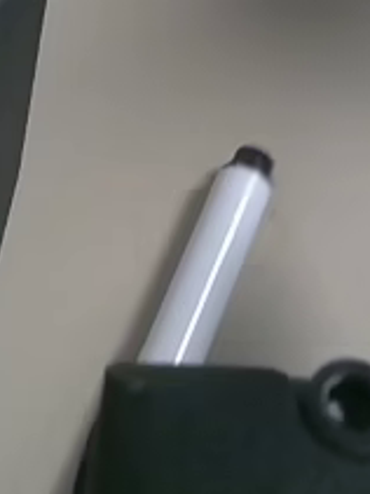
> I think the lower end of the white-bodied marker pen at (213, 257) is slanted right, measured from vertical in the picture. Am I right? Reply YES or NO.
NO
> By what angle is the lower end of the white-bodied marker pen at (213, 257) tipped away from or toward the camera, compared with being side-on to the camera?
toward the camera by 24 degrees
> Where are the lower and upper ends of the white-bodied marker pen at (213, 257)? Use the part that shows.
(165, 373) and (257, 149)
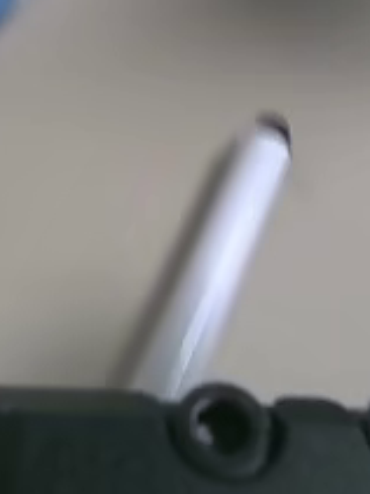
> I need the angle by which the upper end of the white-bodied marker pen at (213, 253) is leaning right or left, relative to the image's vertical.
right by 24 degrees
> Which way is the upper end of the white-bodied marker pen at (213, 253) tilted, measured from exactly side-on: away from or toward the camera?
away from the camera
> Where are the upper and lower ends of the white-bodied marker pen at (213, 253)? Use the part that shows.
(275, 116) and (147, 400)
